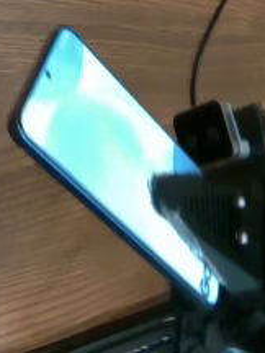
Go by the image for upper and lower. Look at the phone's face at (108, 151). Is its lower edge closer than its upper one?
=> Yes.
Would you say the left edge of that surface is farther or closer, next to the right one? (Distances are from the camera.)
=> Closer.
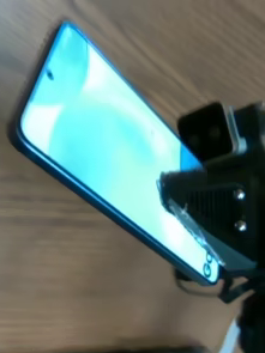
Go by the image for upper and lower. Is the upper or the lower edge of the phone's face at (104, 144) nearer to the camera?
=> Lower.
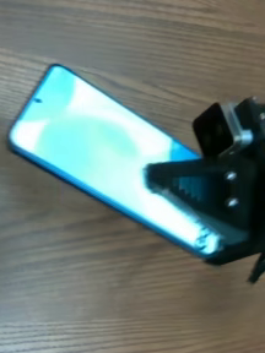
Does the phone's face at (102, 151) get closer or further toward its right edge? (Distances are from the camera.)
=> Further.
